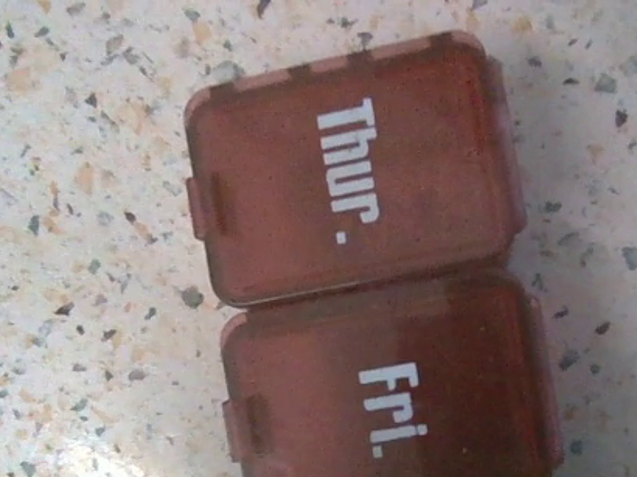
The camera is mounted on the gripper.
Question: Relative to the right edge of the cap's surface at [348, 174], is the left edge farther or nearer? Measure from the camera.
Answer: Farther

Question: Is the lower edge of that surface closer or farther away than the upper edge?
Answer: Closer

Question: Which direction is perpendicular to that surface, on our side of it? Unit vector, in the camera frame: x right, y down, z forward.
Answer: (-0.28, -0.16, -0.95)

